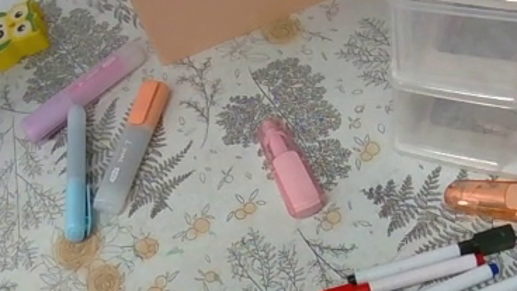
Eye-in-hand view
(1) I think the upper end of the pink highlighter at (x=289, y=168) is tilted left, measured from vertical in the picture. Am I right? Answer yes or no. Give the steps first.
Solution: Ends: upper (x=266, y=120); lower (x=312, y=215)
Result: Yes
